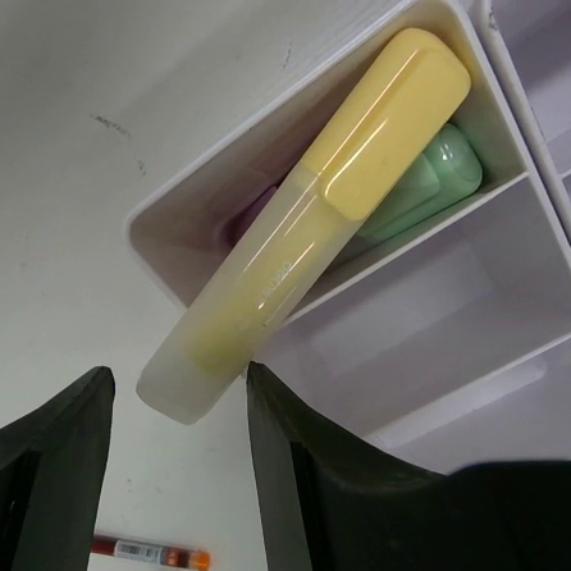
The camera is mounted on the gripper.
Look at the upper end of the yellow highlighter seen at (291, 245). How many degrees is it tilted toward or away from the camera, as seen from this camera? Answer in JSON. {"direction": "toward", "degrees": 6}
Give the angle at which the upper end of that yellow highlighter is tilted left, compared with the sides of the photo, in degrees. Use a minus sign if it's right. -39
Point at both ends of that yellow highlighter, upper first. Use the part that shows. (450, 47) and (156, 411)
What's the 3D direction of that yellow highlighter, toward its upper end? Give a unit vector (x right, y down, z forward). [0.63, -0.77, -0.15]
